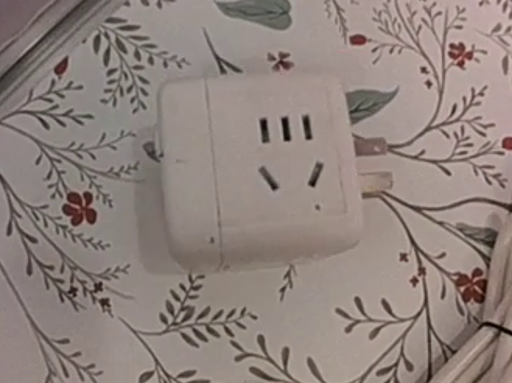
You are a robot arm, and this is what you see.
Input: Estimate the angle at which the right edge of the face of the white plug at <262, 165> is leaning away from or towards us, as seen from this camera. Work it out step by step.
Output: Normal (right, down, forward): [0.10, -0.21, -0.97]
Result: Away from us by 6 degrees
